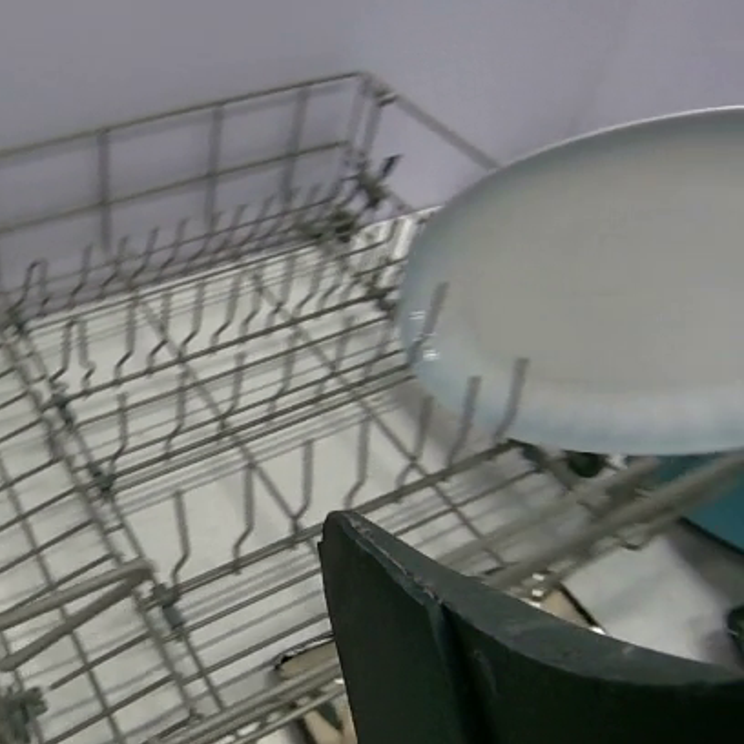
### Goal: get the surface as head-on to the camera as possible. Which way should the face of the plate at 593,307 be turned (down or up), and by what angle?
Turn it 6 deg up.

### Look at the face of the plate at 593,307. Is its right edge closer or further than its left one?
Closer.

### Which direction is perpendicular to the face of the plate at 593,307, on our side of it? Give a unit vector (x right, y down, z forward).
[-0.63, 0.16, -0.76]

